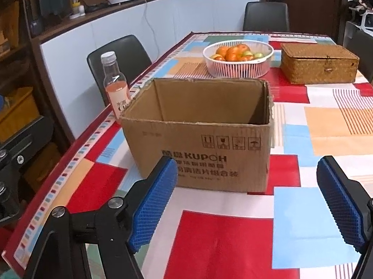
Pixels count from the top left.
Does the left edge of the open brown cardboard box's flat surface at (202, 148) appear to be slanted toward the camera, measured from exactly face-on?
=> nope
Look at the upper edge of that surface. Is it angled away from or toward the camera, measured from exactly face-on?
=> toward the camera
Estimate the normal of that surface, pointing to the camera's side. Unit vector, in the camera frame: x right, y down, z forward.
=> (-0.28, 0.65, -0.70)
